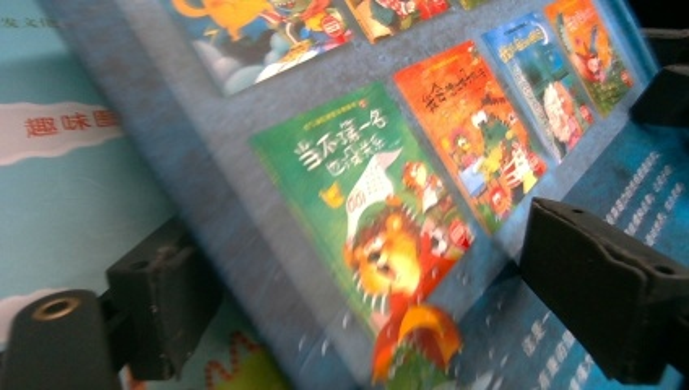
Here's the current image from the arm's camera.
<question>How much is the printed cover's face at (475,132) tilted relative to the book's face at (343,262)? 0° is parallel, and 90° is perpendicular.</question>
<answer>10 degrees</answer>
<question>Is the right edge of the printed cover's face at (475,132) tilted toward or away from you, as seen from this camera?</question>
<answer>away from me</answer>
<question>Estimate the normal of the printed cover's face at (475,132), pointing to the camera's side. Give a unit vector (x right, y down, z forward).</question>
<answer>[0.46, -0.26, -0.85]</answer>
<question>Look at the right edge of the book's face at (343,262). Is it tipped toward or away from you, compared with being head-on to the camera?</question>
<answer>away from me</answer>
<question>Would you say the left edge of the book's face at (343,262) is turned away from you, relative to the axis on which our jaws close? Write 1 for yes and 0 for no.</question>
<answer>0</answer>
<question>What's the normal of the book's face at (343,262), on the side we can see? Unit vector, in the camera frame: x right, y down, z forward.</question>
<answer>[0.33, -0.18, -0.92]</answer>
